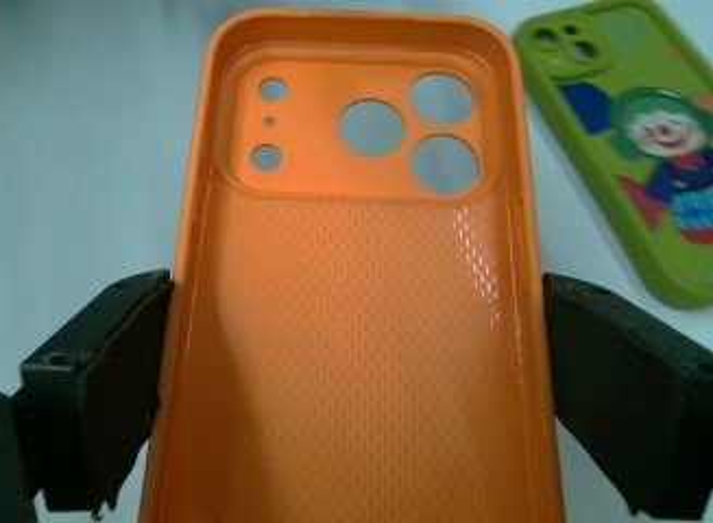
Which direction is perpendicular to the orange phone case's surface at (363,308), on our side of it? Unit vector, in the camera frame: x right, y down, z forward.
(0.09, -0.33, -0.94)

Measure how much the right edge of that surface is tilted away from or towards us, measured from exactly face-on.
6 deg away.

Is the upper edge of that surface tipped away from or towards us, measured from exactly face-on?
Away.

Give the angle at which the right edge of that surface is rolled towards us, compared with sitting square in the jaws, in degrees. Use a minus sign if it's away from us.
1

